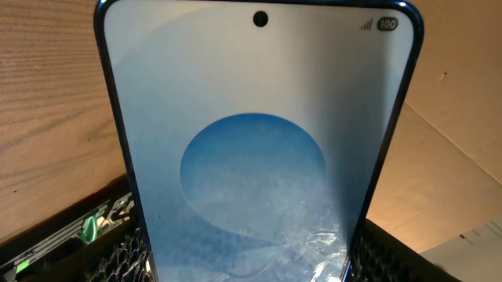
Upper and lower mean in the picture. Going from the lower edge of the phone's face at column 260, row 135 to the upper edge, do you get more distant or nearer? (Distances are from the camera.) Nearer
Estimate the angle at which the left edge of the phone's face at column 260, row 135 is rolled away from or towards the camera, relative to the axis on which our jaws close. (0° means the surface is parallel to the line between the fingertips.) Towards by 1 deg
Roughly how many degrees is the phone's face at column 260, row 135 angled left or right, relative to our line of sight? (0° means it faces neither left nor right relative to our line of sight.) Right by 2 deg
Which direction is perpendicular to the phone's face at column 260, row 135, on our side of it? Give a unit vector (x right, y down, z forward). [0.00, 0.41, -0.91]
